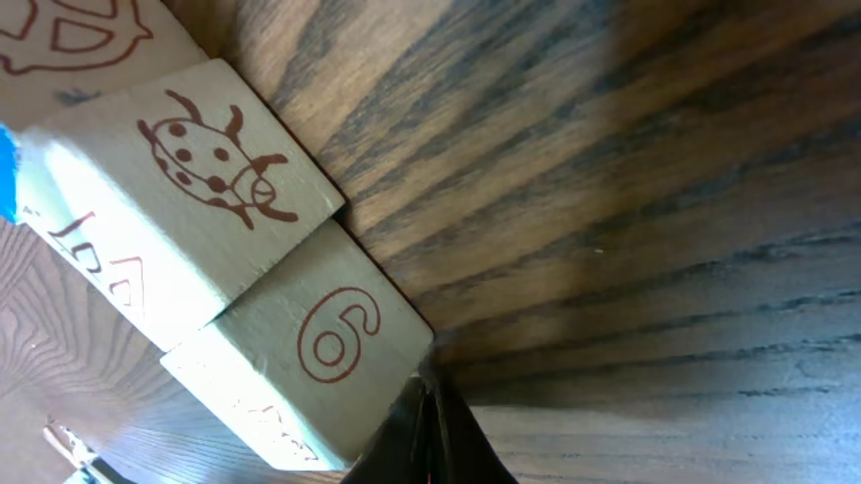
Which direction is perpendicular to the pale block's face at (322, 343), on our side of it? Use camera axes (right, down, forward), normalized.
x=0.57, y=-0.22, z=-0.79
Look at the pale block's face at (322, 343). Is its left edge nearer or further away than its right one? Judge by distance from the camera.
Nearer
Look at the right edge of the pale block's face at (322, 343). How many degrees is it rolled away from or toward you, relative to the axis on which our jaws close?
Away from me by 35 degrees
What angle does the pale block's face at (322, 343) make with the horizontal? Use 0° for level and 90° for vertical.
80 degrees
